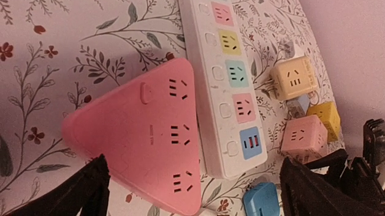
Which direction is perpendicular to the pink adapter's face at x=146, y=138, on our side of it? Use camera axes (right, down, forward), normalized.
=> (0.71, -0.15, -0.69)
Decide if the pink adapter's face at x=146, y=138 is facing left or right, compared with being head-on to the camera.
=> right
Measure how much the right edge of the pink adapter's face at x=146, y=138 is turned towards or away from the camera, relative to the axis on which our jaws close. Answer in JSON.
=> {"direction": "away", "degrees": 46}
